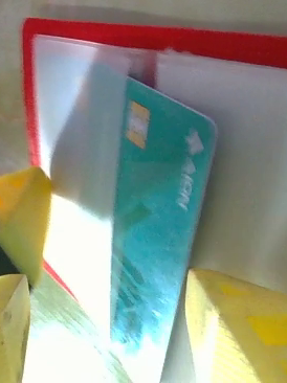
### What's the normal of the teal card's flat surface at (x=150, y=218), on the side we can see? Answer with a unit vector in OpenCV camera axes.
(-0.72, 0.26, -0.64)

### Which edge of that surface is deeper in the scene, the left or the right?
Left

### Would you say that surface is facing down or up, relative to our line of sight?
Down

